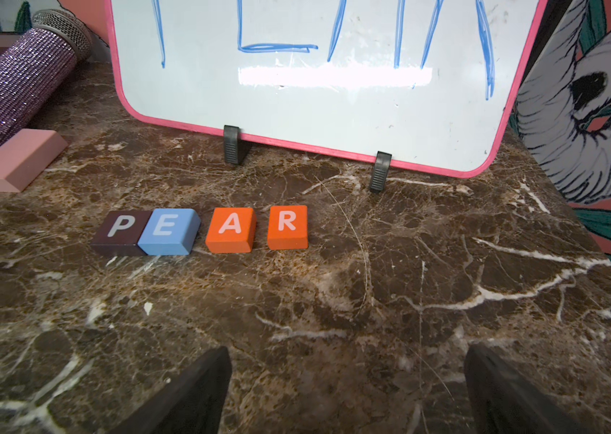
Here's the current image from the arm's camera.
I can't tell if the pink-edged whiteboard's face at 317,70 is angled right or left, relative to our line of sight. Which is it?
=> left
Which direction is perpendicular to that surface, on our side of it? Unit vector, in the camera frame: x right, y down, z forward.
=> [-0.21, 0.29, -0.93]
